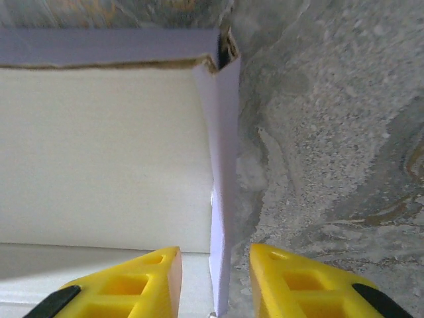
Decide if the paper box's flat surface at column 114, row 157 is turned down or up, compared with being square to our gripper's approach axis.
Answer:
down
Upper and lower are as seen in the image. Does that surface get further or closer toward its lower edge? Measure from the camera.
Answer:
further
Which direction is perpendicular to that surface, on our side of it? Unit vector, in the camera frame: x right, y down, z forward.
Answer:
(-0.06, 0.60, -0.80)
